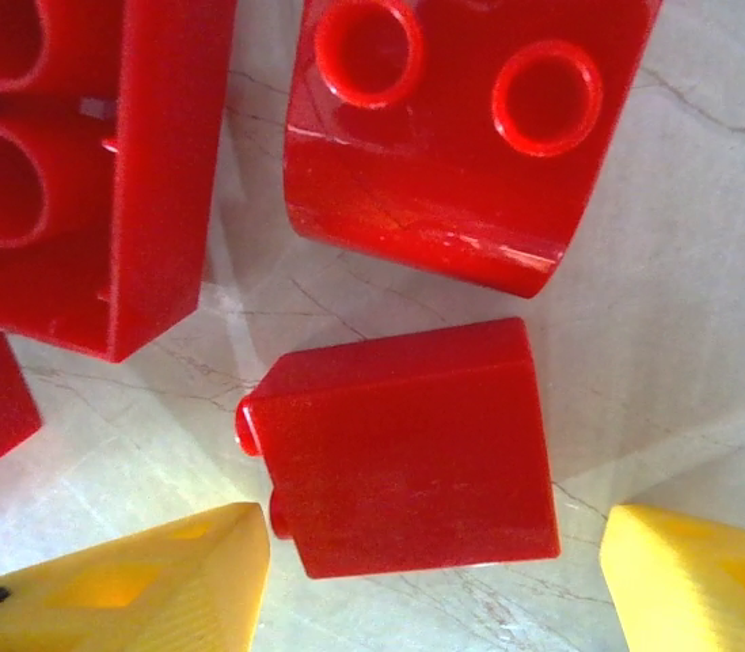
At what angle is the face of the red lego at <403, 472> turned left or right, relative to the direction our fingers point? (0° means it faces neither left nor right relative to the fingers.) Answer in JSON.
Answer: {"direction": "left", "degrees": 4}
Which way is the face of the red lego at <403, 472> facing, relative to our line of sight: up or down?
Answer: Down
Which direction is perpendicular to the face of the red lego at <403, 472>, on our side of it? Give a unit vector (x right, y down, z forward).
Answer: (-0.17, 0.33, -0.93)
